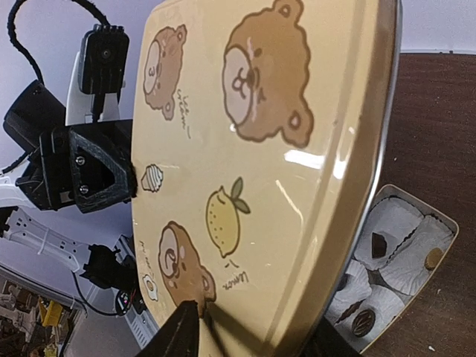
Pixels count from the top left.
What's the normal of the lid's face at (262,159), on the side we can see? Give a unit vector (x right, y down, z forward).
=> (-0.71, 0.06, -0.70)
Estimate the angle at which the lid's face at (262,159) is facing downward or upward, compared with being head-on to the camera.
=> 0°.
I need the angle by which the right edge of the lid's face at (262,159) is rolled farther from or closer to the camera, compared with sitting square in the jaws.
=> Closer by 44°.
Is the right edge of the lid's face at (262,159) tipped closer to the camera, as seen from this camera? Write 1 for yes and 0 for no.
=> 1
